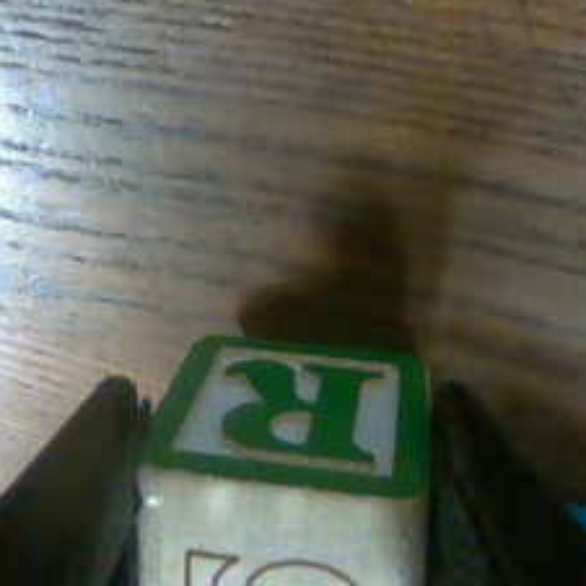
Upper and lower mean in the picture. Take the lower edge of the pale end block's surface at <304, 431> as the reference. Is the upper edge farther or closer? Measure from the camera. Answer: Farther.
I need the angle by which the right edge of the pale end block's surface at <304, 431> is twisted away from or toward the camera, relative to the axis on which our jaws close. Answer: 1° away.
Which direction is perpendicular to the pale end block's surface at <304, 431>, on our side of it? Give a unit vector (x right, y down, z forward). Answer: x=0.03, y=-0.89, z=-0.46
